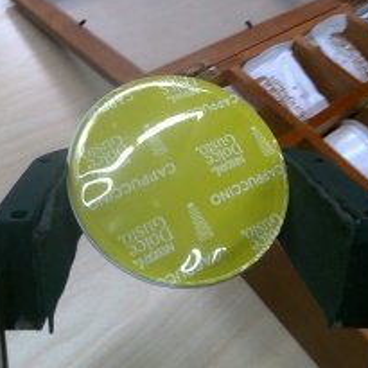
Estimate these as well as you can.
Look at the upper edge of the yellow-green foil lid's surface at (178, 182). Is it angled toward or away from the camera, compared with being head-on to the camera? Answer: Away from the camera.
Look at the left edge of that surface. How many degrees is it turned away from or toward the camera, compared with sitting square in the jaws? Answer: Toward the camera by 4°.
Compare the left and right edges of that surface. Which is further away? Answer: The right edge.
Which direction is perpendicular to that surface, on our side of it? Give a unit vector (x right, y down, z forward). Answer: x=0.18, y=-0.22, z=-0.96
